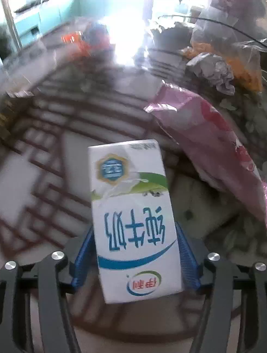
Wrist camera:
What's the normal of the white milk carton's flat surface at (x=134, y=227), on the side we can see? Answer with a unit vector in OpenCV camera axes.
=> x=0.06, y=-0.36, z=-0.93
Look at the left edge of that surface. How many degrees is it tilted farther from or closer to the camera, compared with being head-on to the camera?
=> 4° closer.
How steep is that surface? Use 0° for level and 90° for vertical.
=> 1°.
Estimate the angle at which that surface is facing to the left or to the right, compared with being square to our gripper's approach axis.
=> 5° right.
